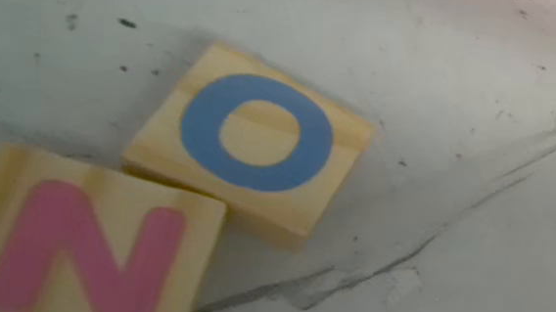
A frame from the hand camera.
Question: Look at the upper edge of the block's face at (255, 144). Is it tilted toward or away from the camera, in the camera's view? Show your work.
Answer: Normal (right, down, forward): x=0.10, y=-0.36, z=-0.93
Result: away from the camera

